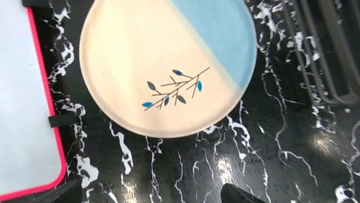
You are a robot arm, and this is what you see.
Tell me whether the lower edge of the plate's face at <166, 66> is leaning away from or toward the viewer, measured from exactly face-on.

Toward.

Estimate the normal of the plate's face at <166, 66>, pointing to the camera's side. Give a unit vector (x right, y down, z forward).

x=0.04, y=-0.21, z=-0.98

